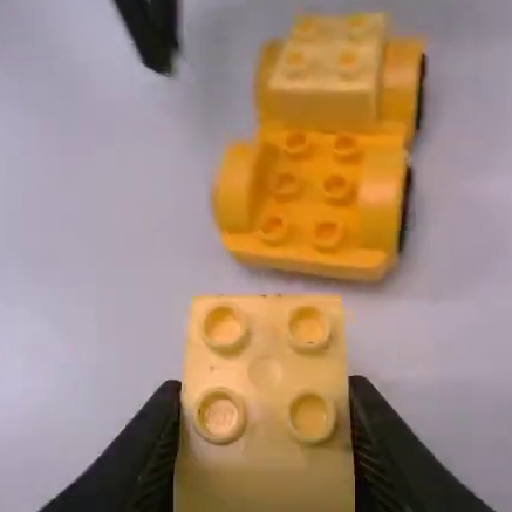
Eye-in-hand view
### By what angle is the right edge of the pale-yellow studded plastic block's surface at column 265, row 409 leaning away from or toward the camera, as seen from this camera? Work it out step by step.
Normal (right, down, forward): [-0.06, -0.40, -0.92]
Result: 2° toward

